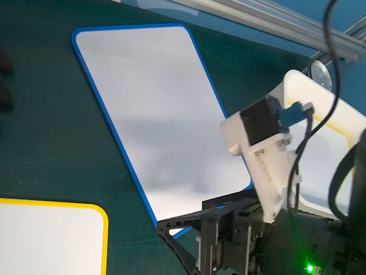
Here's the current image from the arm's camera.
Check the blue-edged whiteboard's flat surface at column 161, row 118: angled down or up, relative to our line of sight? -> Up.
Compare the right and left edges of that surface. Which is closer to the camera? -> Left.
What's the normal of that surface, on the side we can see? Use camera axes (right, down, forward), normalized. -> [0.47, -0.34, -0.81]
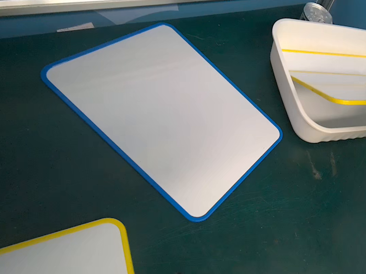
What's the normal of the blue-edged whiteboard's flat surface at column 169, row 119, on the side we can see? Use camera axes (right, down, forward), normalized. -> [-0.04, -0.45, -0.89]
